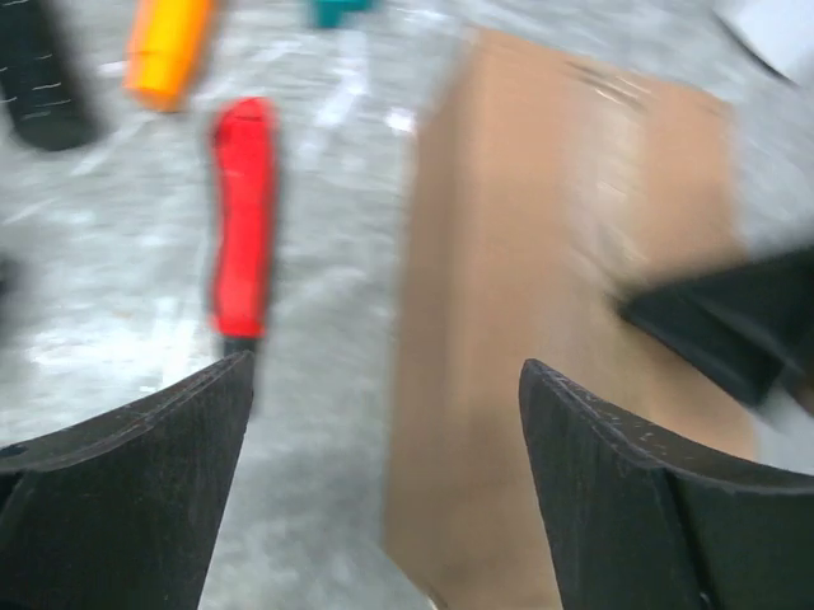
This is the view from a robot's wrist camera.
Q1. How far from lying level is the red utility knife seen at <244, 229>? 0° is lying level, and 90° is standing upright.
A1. 2°

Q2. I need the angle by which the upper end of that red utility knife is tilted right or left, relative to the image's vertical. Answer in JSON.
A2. {"direction": "right", "degrees": 1}

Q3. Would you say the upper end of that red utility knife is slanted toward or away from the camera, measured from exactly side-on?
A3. away

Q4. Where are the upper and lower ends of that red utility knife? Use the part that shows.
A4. <245, 96> and <242, 354>

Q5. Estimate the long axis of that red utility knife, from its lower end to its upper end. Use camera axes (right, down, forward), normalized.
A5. (-0.04, -0.99, 0.16)

